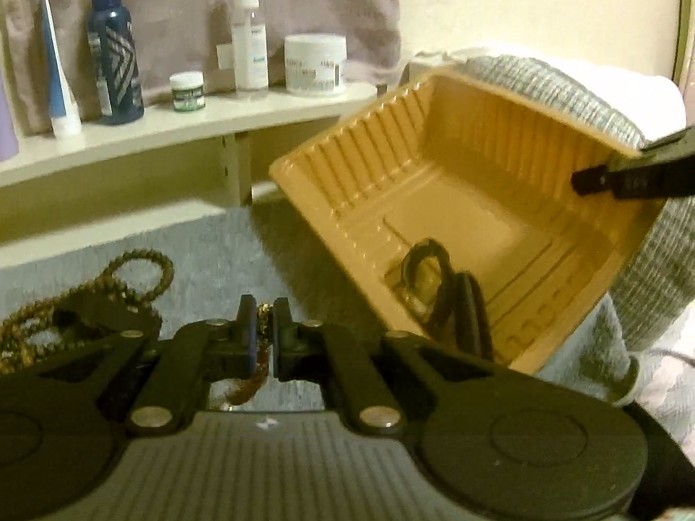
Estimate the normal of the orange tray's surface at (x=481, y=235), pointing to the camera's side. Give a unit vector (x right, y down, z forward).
[-0.25, -0.63, -0.74]

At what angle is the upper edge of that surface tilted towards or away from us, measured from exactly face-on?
away by 42°

